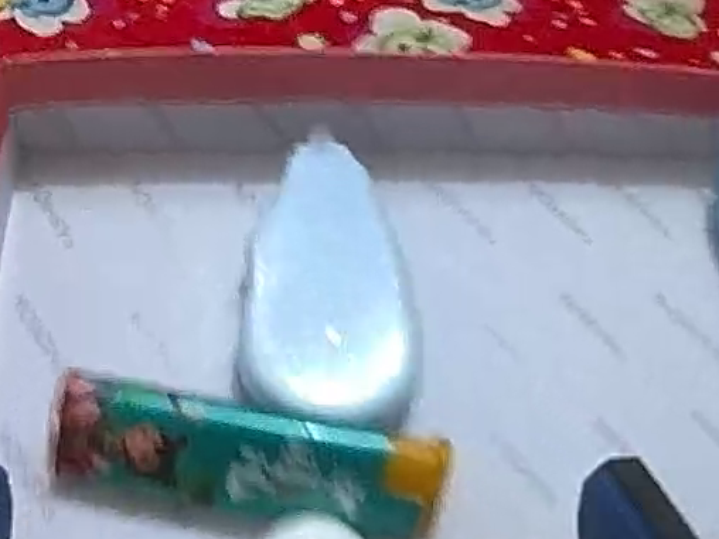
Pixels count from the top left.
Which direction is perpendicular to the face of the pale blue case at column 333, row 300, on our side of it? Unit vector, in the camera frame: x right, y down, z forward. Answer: (0.16, -0.57, -0.81)
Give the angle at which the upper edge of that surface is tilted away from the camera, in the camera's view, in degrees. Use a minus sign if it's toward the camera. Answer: 33
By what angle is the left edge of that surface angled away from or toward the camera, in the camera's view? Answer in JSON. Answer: {"direction": "toward", "degrees": 9}
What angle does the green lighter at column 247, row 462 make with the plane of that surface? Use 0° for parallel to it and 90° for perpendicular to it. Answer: 1 degree.
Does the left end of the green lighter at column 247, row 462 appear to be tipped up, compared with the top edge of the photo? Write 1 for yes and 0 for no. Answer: 1
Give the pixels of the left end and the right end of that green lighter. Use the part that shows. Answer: column 55, row 414 and column 442, row 502
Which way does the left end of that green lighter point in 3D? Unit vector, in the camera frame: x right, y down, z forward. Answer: (-0.98, -0.21, -0.03)
